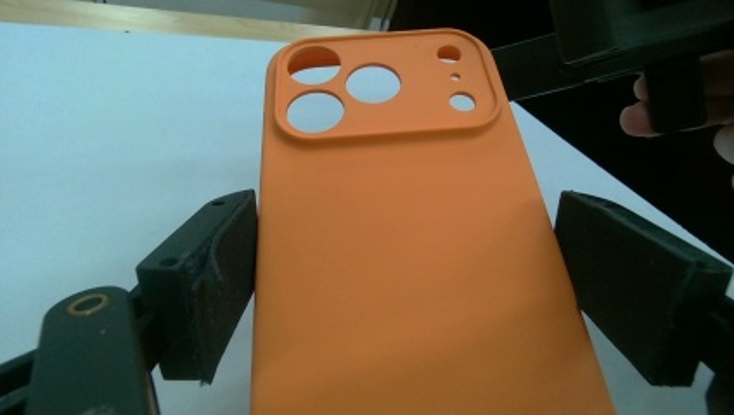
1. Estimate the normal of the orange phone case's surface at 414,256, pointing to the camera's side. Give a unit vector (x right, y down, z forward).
x=0.00, y=-0.43, z=-0.90
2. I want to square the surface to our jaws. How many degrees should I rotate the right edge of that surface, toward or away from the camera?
0 degrees
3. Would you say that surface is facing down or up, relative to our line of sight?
up
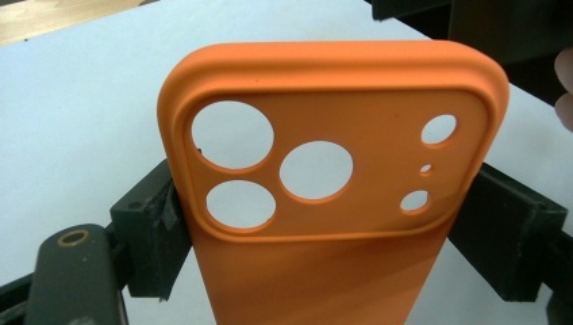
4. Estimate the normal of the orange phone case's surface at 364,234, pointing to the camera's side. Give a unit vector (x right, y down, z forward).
x=0.07, y=0.54, z=-0.84
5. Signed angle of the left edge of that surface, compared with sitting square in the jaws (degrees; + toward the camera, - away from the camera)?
4
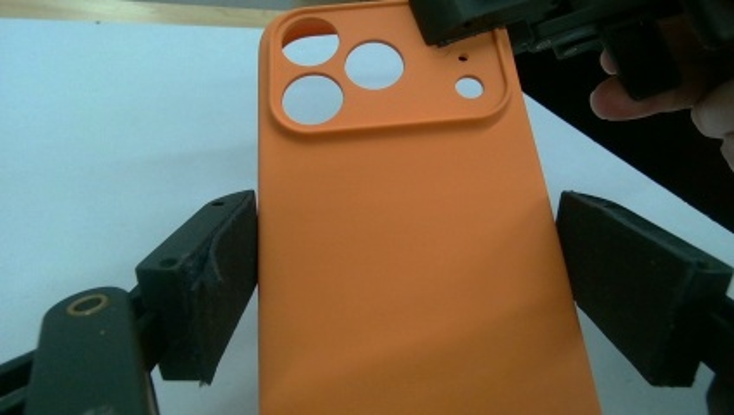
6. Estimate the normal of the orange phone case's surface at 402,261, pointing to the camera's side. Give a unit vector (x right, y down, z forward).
x=0.00, y=-0.32, z=-0.95
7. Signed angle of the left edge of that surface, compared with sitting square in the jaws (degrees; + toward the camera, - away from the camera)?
0
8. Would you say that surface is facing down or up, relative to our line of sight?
up
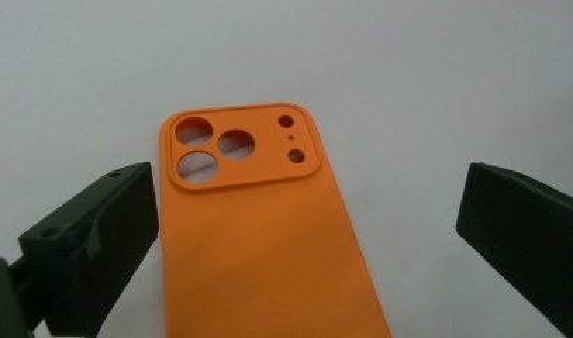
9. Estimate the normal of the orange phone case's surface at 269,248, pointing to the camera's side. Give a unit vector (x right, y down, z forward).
x=0.14, y=-0.51, z=-0.85
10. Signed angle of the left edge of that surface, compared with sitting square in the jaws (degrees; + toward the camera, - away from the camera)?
6
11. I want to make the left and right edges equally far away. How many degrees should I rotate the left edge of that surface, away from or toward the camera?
turn it 5 degrees away from the camera
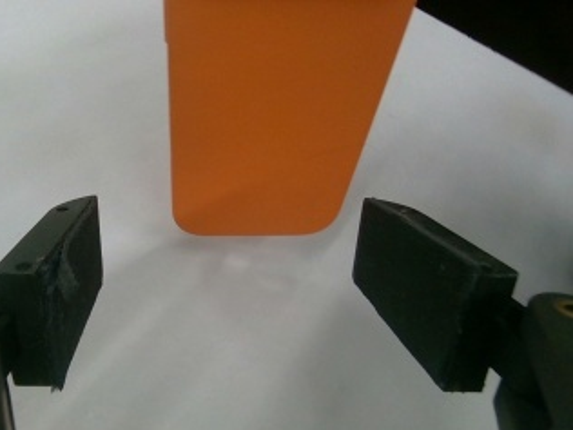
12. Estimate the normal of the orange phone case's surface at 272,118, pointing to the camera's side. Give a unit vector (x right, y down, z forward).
x=0.14, y=0.68, z=-0.72
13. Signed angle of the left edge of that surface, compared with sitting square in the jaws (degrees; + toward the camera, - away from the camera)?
-2
